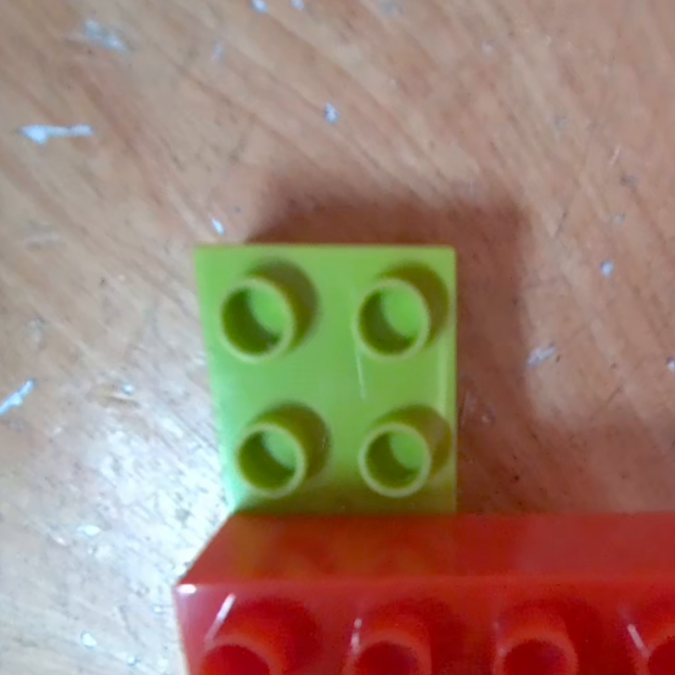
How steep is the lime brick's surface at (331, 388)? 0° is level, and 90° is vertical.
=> 4°
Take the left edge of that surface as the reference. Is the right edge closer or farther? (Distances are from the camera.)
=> closer
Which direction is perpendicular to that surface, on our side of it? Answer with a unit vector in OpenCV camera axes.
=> [-0.20, 0.06, -0.98]
